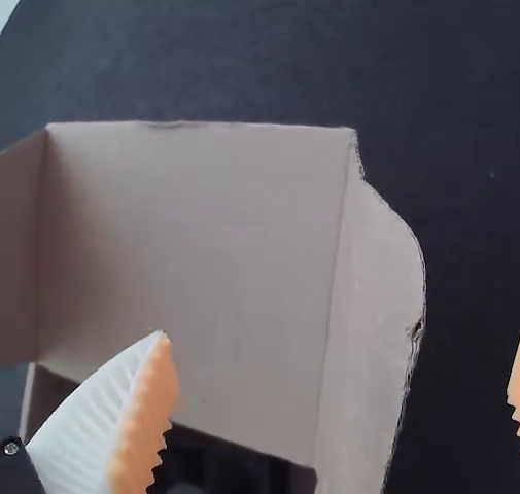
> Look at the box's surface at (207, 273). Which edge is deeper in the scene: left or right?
The left edge
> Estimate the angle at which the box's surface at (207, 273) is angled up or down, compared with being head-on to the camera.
Up by 2°
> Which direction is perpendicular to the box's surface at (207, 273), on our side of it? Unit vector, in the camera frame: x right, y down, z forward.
(-0.44, -0.08, -0.90)
